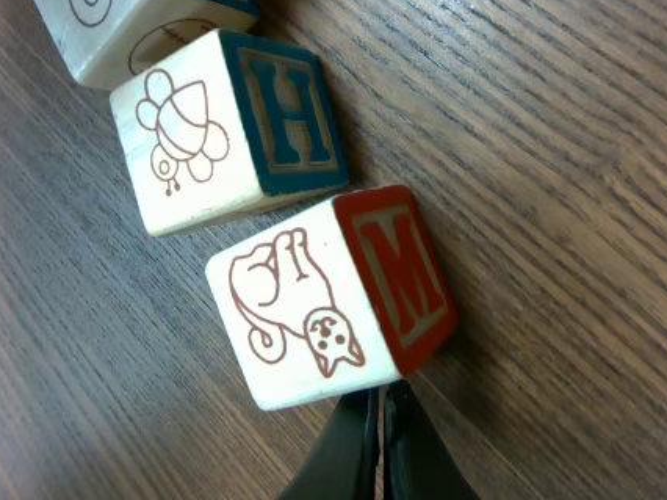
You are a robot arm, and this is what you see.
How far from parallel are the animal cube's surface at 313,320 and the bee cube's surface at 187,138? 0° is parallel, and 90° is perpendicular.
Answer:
5 degrees
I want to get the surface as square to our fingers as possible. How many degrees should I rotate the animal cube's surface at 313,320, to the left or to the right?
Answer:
turn it to the right by 25 degrees
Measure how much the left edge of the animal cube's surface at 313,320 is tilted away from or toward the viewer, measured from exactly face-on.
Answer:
away from the viewer by 32 degrees
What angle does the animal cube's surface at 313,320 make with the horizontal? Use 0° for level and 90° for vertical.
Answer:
5 degrees
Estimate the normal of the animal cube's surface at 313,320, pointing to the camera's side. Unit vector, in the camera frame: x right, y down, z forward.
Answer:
(-0.49, 0.12, -0.86)
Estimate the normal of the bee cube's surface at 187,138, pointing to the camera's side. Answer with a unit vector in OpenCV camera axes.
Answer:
(-0.52, 0.19, -0.83)
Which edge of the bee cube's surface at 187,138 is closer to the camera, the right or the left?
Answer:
the right edge
